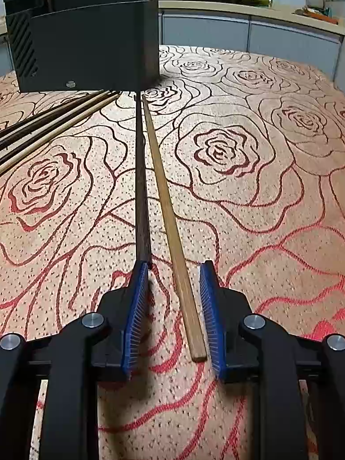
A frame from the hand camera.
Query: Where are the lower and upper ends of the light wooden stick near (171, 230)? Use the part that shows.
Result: (200, 361) and (144, 98)
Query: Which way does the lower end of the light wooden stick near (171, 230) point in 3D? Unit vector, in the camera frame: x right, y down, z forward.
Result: (0.16, 0.73, -0.66)
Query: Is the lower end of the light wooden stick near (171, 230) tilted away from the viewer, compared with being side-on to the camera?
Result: no
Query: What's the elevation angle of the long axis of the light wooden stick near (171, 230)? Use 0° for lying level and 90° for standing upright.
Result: 1°
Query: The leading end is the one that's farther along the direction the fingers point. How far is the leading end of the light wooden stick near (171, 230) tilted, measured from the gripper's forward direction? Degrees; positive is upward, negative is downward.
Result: 28
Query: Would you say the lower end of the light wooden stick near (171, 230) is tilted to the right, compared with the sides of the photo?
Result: yes
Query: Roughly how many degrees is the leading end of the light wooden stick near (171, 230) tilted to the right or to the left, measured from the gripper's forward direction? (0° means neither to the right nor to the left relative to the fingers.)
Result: left by 11°
